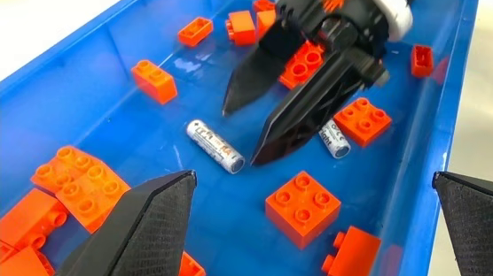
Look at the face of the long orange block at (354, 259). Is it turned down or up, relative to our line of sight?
up
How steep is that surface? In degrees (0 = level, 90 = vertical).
2°
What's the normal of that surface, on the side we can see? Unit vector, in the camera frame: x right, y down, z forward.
x=-0.08, y=-0.66, z=-0.74
